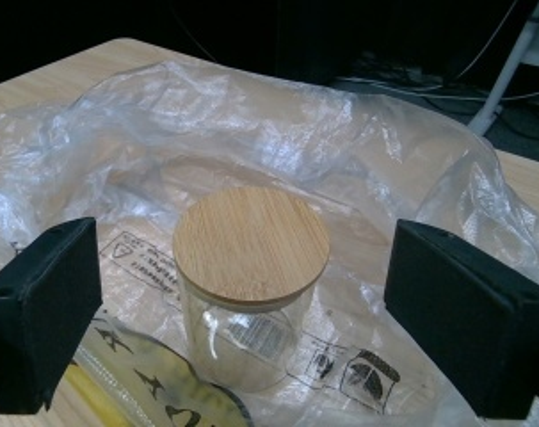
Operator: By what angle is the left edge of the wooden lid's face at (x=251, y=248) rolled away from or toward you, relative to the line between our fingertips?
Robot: Away from me by 4 degrees
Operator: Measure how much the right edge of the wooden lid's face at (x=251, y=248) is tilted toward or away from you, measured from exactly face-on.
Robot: Away from me by 1 degree
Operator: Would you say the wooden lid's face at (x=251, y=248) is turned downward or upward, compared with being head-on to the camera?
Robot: Upward
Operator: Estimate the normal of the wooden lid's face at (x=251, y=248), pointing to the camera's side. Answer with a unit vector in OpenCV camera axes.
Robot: x=0.04, y=-0.73, z=-0.68
